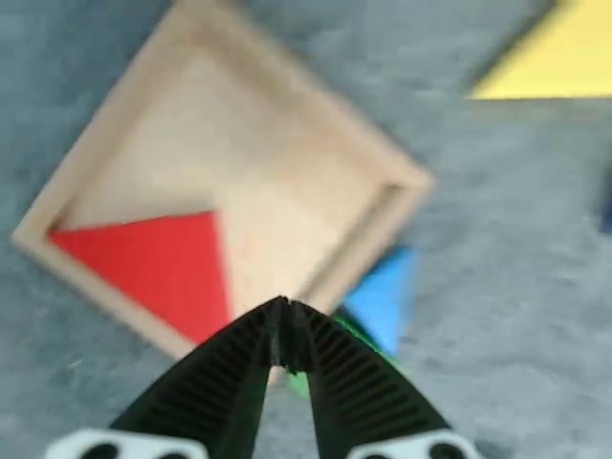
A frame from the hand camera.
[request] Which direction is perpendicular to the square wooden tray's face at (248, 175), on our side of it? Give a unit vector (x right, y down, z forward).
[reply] [-0.01, 0.14, -0.99]
